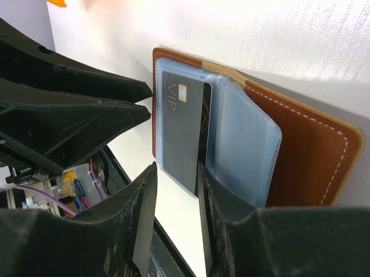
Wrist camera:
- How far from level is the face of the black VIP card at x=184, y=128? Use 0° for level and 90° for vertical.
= 1 degree
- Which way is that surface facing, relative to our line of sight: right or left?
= left
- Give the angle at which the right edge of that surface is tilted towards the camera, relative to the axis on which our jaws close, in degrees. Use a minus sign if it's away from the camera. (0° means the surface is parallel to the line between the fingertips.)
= 54
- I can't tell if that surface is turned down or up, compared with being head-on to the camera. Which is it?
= down
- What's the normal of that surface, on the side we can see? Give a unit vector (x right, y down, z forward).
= x=-0.81, y=0.24, z=-0.54
